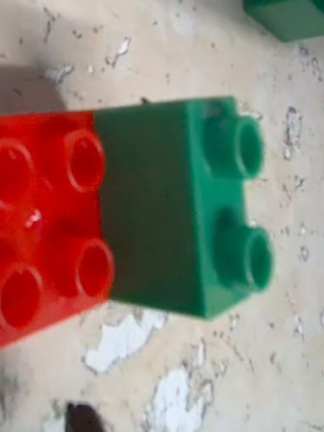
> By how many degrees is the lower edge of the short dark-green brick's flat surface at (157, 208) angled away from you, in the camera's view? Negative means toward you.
8
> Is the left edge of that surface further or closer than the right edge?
Further.
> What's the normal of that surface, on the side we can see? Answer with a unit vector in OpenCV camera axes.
(-0.37, 0.15, -0.92)
